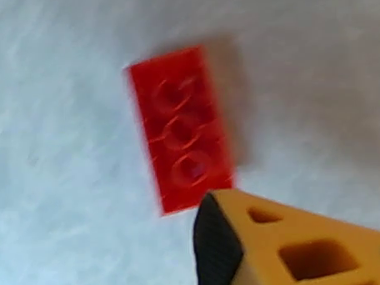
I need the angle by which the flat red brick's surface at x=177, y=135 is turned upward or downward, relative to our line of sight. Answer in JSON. {"direction": "up", "degrees": 1}
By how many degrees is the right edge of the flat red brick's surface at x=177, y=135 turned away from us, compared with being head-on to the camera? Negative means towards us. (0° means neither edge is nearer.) 1
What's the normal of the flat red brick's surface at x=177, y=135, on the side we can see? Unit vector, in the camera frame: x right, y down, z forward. [0.04, -0.01, -1.00]
